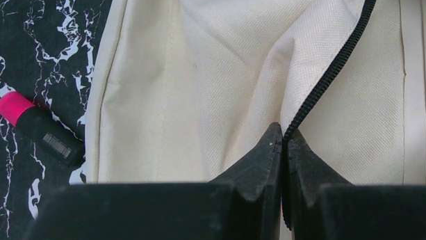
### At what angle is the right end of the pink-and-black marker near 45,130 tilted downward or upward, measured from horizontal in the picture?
Downward by 40 deg.

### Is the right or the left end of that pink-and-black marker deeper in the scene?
The left end.

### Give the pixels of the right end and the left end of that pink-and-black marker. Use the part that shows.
82,162 and 3,96

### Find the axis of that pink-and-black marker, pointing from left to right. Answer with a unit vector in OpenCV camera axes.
[0.76, 0.56, -0.34]

